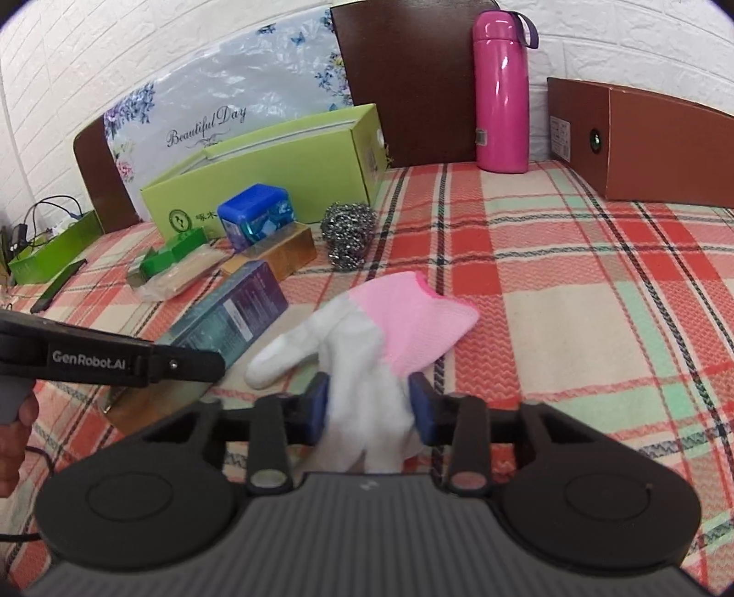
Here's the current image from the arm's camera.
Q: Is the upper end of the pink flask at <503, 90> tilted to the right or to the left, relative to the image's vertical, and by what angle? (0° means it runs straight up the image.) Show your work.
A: Ends: upper <501, 10>; lower <499, 172>
Result: 1 deg to the right
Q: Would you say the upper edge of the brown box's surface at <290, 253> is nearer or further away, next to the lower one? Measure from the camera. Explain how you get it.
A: Normal (right, down, forward): (0.74, 0.24, -0.63)
Result: nearer
